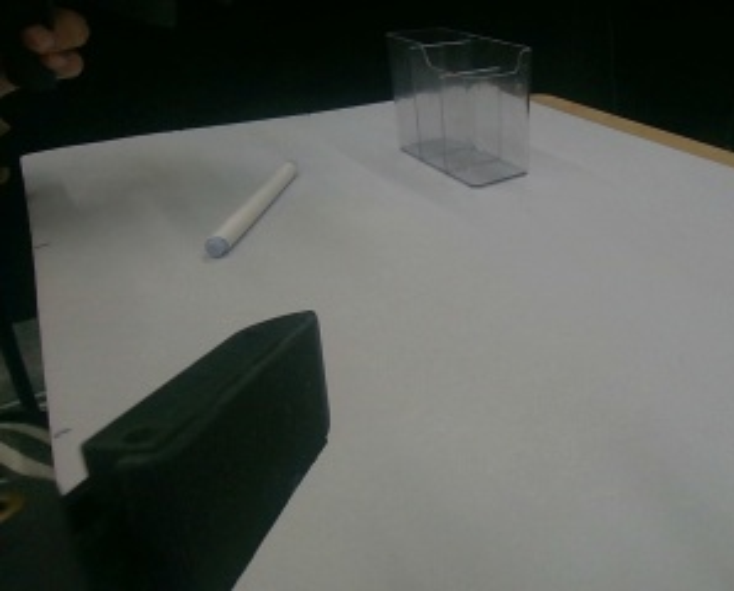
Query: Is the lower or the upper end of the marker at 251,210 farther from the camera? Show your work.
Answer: Ends: lower 207,256; upper 294,166
Axis, upper to lower (right, down, forward): [-0.21, 0.54, -0.81]
Result: the upper end
